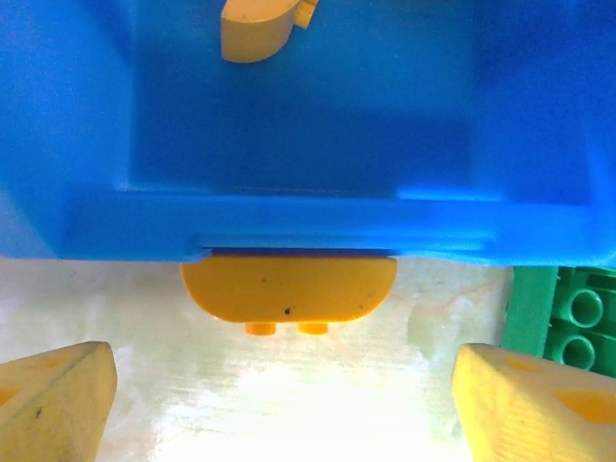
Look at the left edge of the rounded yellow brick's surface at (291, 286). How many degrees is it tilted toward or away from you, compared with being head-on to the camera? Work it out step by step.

Normal (right, down, forward): x=0.19, y=0.04, z=-0.98
Result: Toward by 9 degrees.

